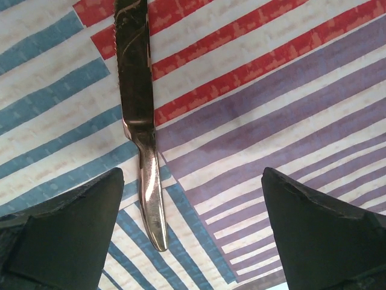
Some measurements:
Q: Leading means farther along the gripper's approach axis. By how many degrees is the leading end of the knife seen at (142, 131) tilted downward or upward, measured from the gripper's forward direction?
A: 63° up
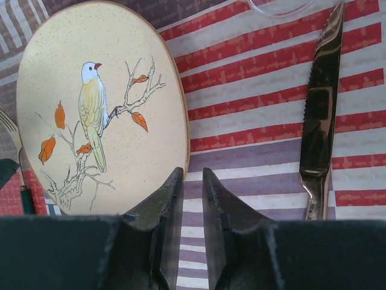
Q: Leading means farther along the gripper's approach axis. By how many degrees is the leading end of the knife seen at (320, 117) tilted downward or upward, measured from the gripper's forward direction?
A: 50° up
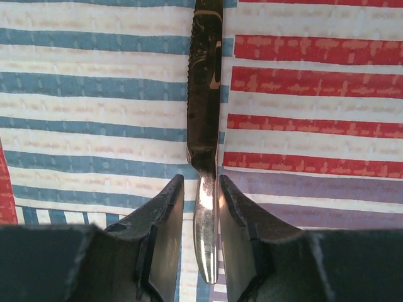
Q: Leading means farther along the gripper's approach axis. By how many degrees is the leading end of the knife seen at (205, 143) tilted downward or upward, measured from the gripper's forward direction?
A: 57° up
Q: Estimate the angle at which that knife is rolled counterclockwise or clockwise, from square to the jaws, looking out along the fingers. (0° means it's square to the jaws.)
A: 1° CCW
